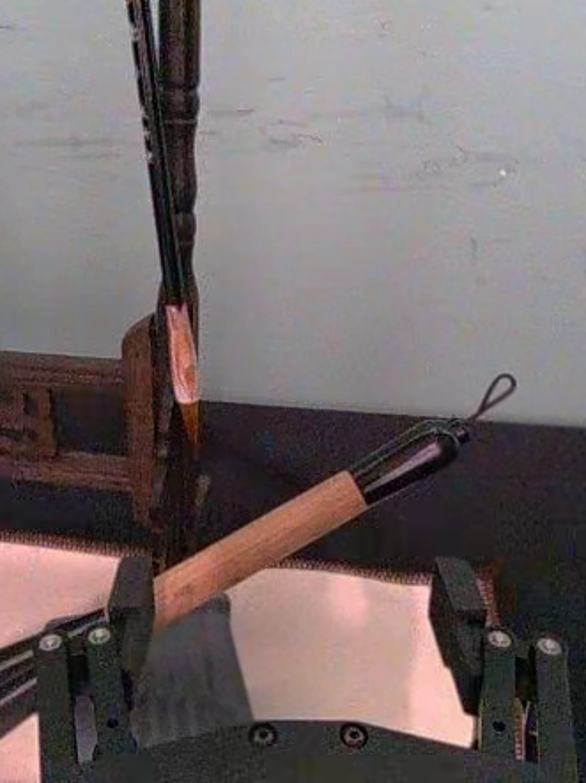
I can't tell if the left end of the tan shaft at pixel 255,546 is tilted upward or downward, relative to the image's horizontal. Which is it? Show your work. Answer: Ends: left 148,608; right 357,486
Result: Downward.
